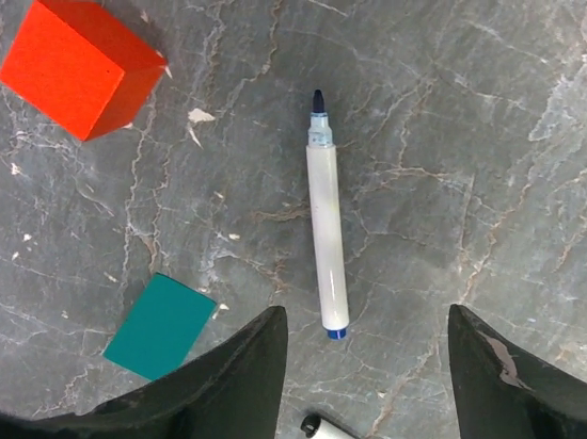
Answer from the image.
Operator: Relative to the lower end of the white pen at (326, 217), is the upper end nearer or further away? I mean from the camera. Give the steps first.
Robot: Ends: upper (317, 90); lower (335, 339)
Axis, lower to upper (right, down, forward): [-0.09, -0.93, -0.35]
Result: nearer
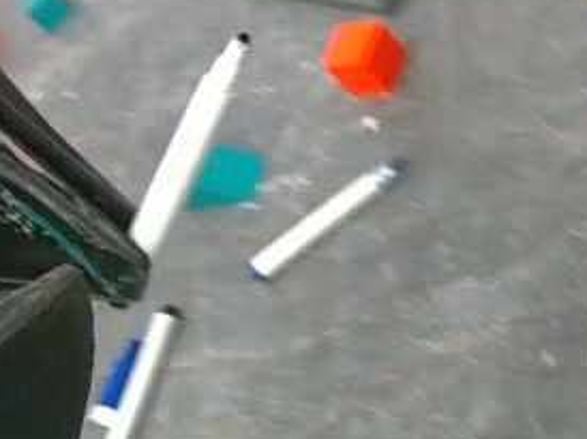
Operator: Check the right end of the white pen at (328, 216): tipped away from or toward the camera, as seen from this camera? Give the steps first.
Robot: Ends: right (404, 159); left (251, 274)
Axis, left to right (right, down, forward): [0.77, -0.58, -0.27]
Result: toward
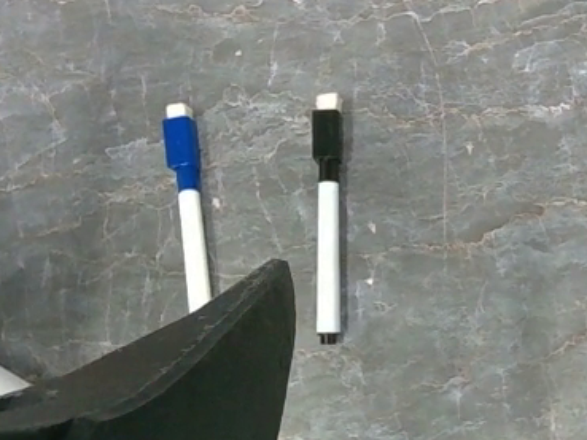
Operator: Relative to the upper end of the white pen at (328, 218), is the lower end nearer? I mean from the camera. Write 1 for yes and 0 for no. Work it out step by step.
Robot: Ends: lower (329, 344); upper (328, 94)
Axis, upper to lower (right, down, forward): [0.00, 0.99, -0.14]
Result: 1
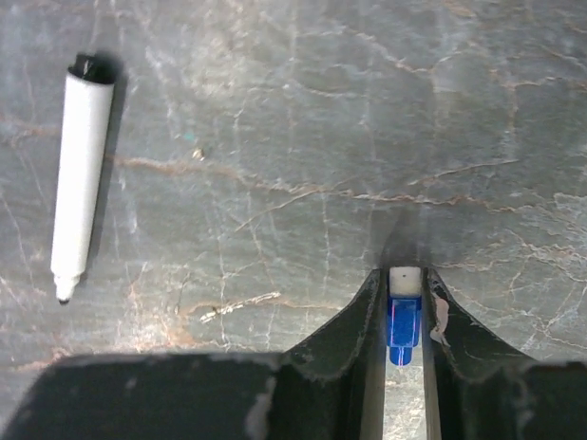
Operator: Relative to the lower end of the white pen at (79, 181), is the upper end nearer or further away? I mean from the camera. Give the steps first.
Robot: Ends: upper (94, 57); lower (64, 303)
Axis, lower to upper (right, down, forward): [0.31, -0.82, -0.49]
Result: nearer
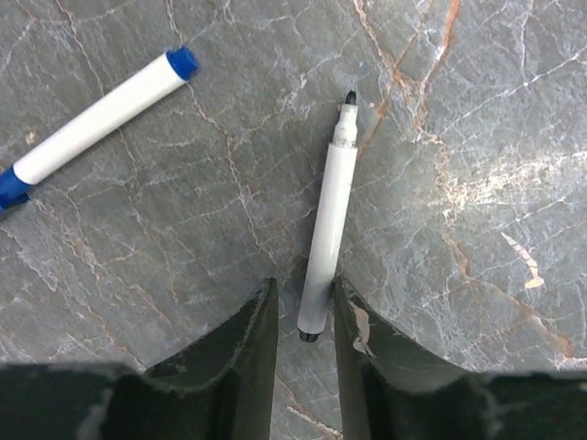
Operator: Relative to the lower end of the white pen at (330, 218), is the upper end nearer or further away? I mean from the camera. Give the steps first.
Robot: Ends: upper (352, 91); lower (308, 341)
Axis, lower to upper (right, down, forward): [0.14, -0.93, -0.33]
Result: nearer
